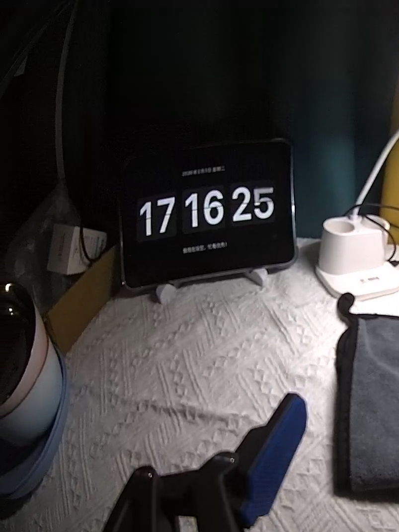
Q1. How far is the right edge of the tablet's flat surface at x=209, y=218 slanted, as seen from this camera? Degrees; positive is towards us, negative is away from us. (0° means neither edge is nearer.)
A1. 7

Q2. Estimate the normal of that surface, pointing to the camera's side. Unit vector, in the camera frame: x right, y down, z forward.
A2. x=-0.15, y=-0.01, z=-0.99

